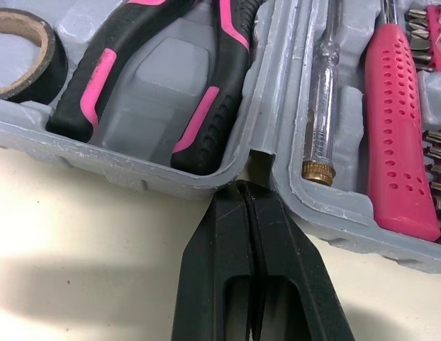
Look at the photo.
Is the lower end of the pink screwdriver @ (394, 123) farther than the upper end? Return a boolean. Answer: False
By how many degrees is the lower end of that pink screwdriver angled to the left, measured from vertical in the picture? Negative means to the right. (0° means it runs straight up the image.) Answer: -6
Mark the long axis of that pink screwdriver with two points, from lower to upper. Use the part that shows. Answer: (406, 240) and (382, 0)
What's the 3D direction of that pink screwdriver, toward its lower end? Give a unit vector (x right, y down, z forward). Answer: [-0.21, 0.86, -0.46]
